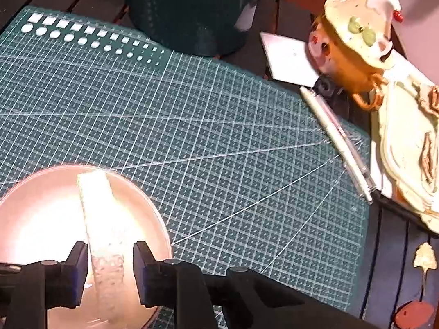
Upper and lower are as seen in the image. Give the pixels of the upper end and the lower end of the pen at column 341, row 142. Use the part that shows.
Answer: column 303, row 85 and column 373, row 202
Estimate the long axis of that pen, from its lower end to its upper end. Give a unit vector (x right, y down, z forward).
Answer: x=-0.53, y=-0.84, z=0.12
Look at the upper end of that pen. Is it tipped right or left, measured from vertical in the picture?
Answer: left
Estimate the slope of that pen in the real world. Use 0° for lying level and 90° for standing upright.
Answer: 2 deg
